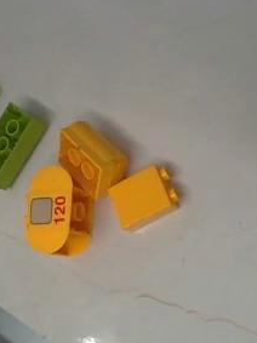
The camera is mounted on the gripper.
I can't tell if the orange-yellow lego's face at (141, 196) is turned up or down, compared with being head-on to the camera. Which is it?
up
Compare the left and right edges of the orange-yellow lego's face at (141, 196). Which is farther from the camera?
the left edge
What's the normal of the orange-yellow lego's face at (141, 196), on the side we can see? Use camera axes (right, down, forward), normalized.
x=-0.45, y=-0.24, z=-0.86
